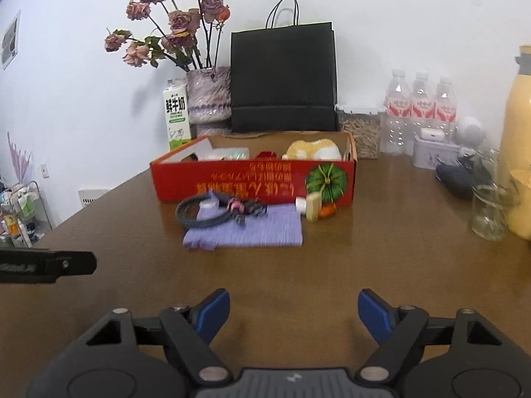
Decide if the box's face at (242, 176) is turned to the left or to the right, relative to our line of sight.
Left.
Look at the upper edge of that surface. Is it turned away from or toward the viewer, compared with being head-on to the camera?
Toward.
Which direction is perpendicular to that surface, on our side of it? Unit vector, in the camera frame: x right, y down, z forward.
x=-0.24, y=0.43, z=-0.87
